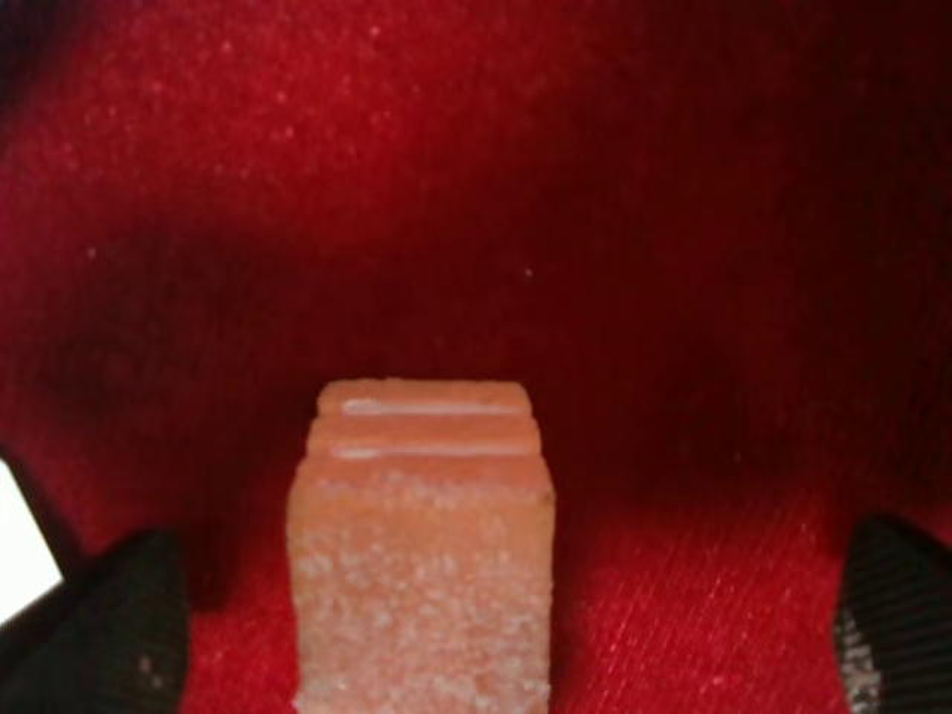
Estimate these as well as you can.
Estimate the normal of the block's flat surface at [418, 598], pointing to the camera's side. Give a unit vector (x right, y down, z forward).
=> [-0.05, 0.31, -0.95]
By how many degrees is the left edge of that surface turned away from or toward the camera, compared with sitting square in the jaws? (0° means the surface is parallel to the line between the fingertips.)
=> Away by 3 degrees
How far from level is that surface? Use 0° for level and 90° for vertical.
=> 6 degrees
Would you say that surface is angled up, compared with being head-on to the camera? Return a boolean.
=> False
